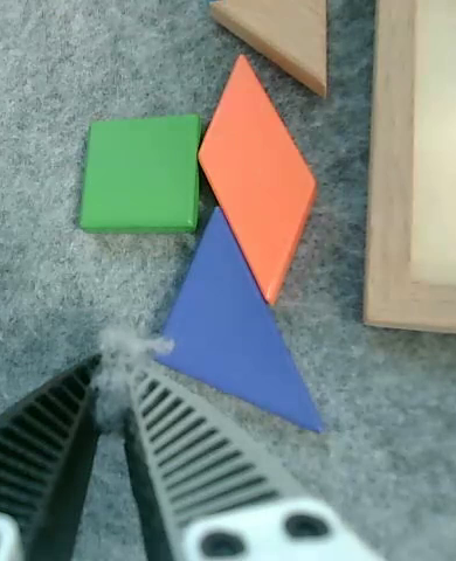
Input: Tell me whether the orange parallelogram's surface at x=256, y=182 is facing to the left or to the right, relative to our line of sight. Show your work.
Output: Normal (right, down, forward): [-0.17, -0.22, -0.96]
Result: Left
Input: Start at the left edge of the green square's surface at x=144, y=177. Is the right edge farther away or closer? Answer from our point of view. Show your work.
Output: Normal (right, down, forward): [-0.17, -0.21, -0.96]
Result: Closer
